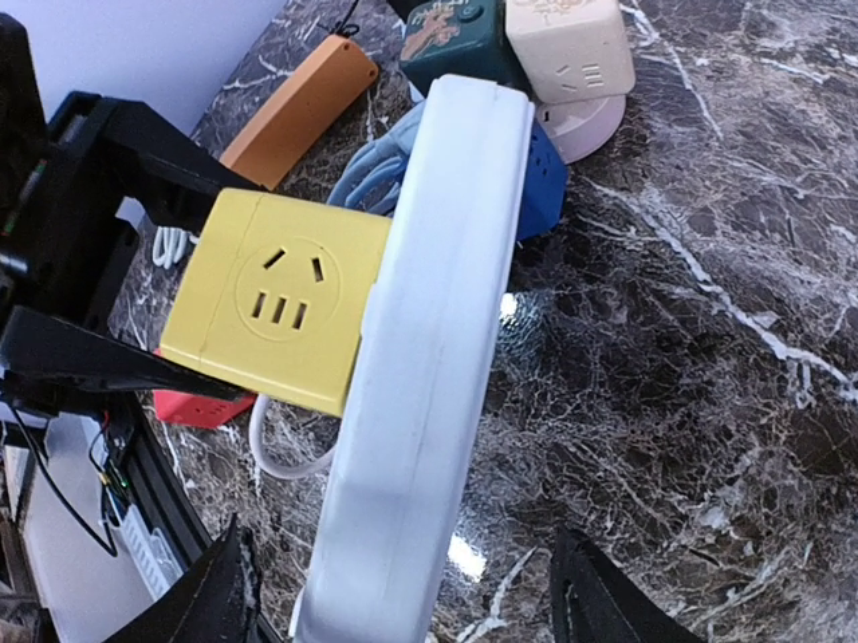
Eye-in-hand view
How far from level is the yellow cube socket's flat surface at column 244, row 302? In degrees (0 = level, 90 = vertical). 28 degrees
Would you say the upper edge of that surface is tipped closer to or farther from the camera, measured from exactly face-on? Farther from the camera
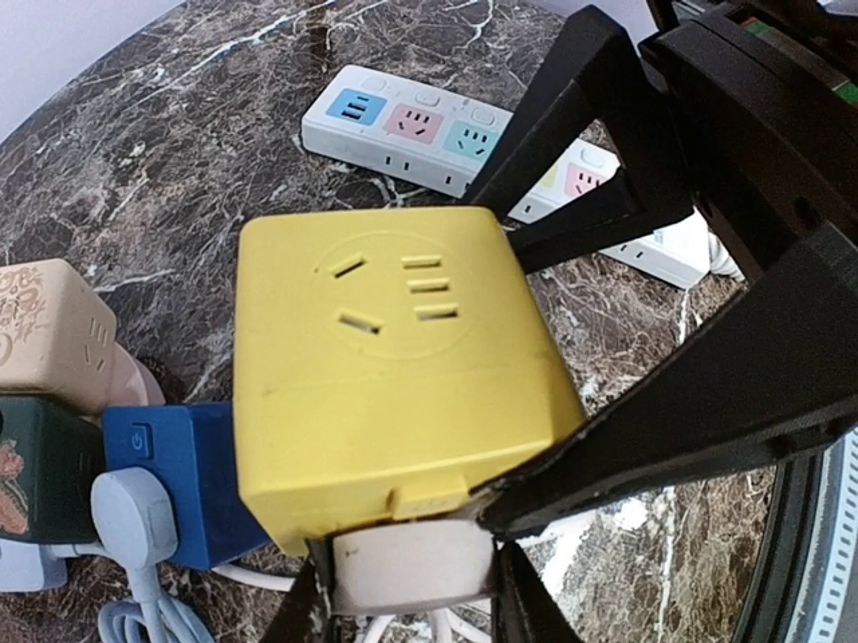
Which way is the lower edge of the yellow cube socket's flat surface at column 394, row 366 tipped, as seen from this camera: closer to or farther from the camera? Closer to the camera
